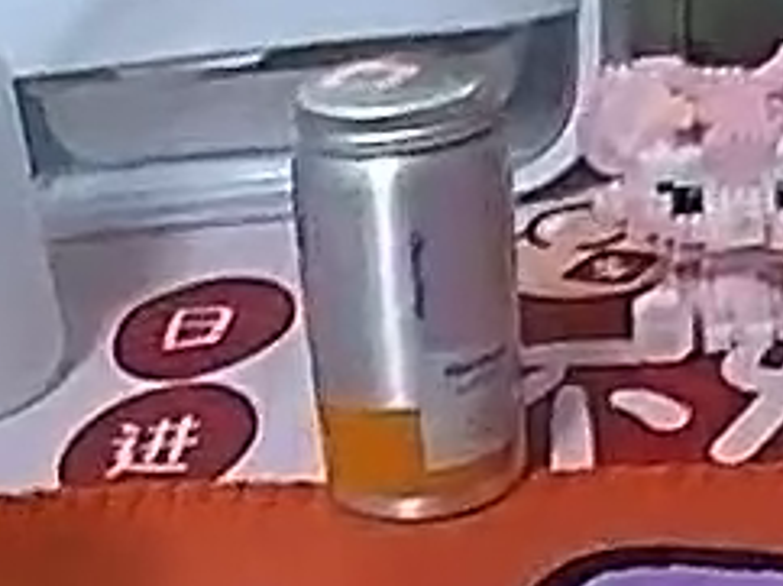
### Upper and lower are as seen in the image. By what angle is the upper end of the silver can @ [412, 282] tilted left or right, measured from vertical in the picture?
Left by 4°.

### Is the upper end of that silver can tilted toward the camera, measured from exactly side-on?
Yes.

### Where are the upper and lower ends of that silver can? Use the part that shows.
[396, 50] and [431, 515]

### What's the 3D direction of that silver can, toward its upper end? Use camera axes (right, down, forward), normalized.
[-0.09, -0.94, -0.33]

